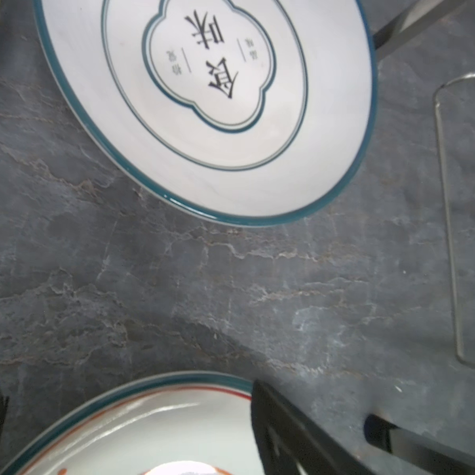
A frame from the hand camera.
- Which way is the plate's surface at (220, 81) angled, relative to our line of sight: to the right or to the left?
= Right
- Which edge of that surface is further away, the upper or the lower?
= Upper
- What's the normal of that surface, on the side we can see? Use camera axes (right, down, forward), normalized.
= [0.60, -0.15, -0.79]
